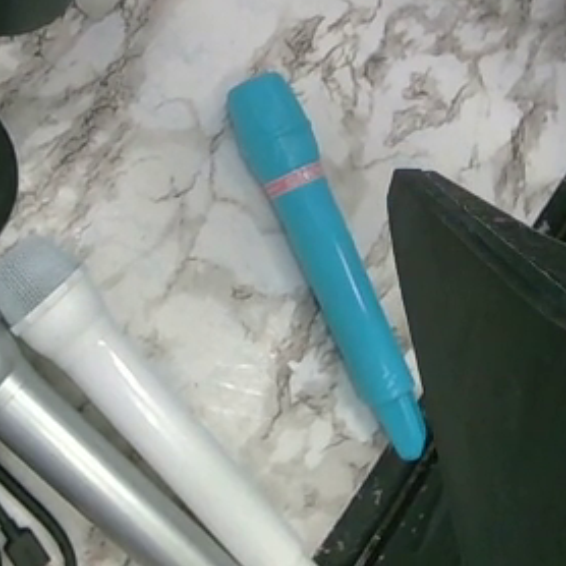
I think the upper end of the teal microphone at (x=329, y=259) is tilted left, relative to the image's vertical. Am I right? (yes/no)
yes
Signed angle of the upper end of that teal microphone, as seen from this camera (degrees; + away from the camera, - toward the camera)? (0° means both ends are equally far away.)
-6
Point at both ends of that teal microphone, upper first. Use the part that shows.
(x=250, y=80) and (x=416, y=459)
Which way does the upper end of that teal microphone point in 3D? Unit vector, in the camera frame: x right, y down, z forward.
(-0.39, -0.91, -0.11)
